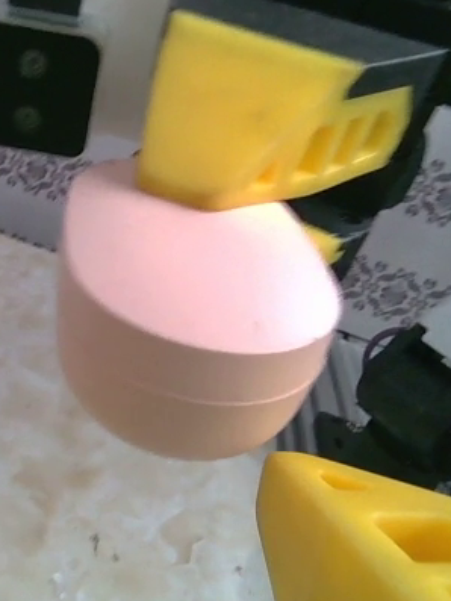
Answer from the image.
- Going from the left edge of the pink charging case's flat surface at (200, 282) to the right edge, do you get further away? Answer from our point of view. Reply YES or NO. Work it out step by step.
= Normal (right, down, forward): (0.27, -0.76, -0.59)
Result: YES
